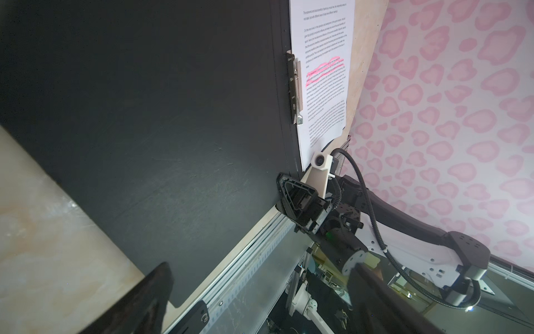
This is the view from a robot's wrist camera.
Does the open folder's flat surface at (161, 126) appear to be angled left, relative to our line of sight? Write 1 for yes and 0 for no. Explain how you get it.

Normal (right, down, forward): [0.78, 0.37, -0.51]
Result: 0

